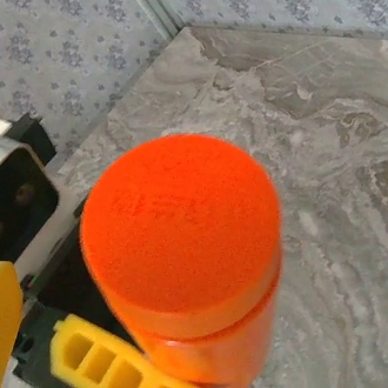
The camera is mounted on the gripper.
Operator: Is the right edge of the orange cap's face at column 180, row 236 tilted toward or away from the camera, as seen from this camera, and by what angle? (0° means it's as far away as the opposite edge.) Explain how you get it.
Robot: Normal (right, down, forward): [-0.08, -0.50, -0.86]
Result: toward the camera by 6 degrees
